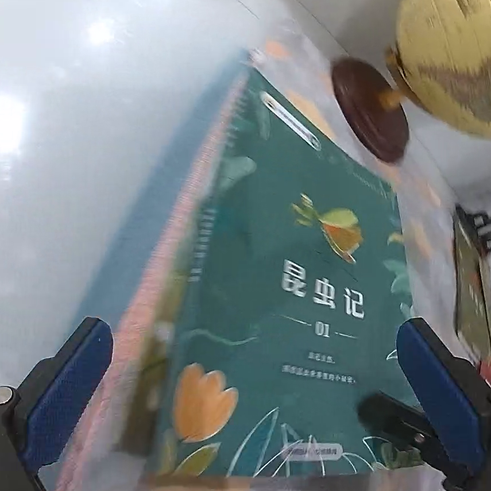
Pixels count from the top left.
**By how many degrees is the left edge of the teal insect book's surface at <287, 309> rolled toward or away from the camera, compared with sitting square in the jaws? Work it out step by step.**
Normal (right, down, forward): (0.60, -0.30, -0.74)
Line between the fingertips: (1.00, 0.01, -0.01)
Result: Toward by 37 deg

